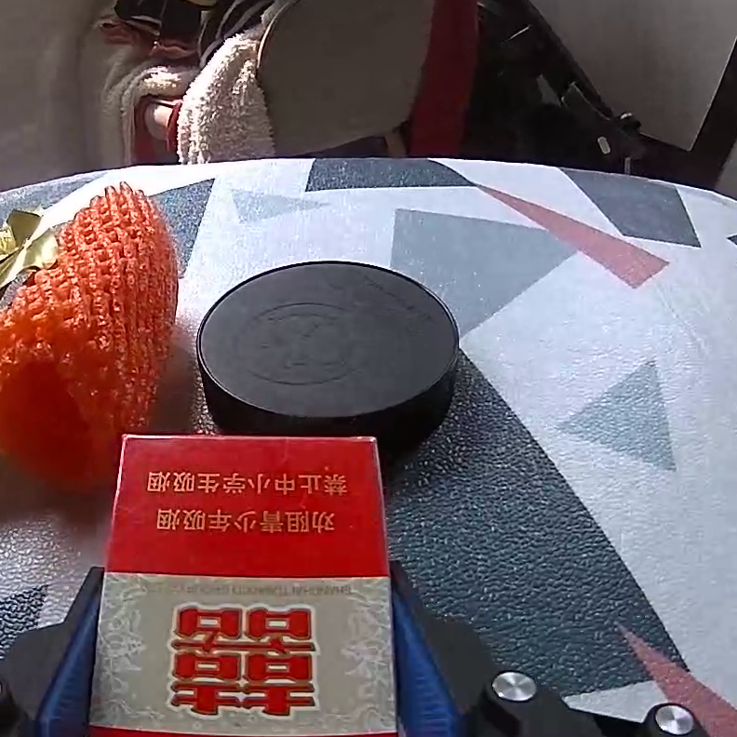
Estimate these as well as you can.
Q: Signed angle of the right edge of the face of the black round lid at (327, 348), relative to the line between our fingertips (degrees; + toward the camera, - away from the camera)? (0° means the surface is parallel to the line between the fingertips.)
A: 7
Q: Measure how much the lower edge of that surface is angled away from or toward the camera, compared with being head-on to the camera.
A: Toward by 52 degrees.
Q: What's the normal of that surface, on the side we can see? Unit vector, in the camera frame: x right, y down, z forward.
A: [0.03, -0.76, -0.65]
